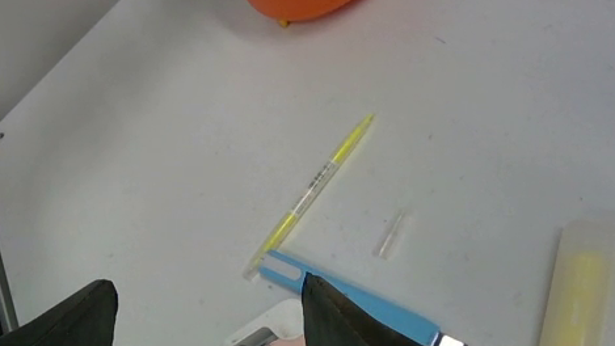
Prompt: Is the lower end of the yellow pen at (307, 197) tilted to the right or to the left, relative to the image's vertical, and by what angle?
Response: to the left by 38 degrees

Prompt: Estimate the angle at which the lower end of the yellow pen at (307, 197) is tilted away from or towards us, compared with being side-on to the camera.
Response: towards us by 7 degrees

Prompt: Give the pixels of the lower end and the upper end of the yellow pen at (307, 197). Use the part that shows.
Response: (244, 277) and (372, 114)

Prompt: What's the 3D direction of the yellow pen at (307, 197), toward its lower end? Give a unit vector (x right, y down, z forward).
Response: [-0.61, 0.78, -0.16]

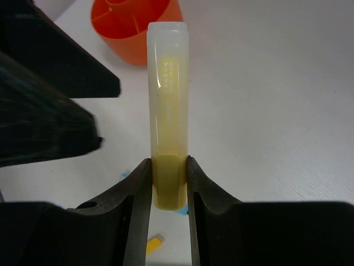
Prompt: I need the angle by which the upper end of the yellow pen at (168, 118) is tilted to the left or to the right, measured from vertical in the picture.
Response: to the left by 1 degree

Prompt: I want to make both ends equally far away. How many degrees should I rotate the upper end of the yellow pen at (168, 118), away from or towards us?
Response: turn it away from us by 5 degrees

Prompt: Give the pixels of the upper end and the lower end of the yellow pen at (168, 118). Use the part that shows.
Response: (166, 21) and (169, 209)

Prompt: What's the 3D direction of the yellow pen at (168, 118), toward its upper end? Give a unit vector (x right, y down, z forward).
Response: [-0.01, -0.99, -0.14]

